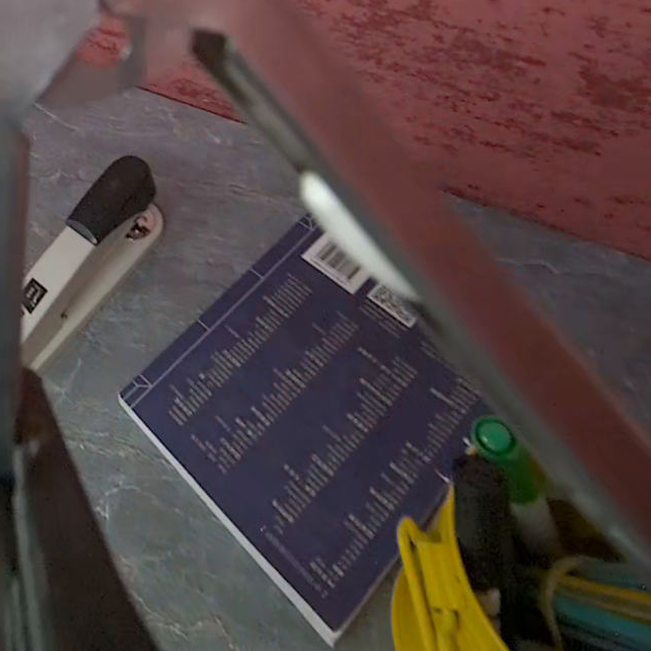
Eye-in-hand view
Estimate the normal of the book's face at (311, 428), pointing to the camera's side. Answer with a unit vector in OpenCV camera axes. [0.15, -0.52, -0.84]
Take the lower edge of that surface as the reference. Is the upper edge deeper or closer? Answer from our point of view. Deeper
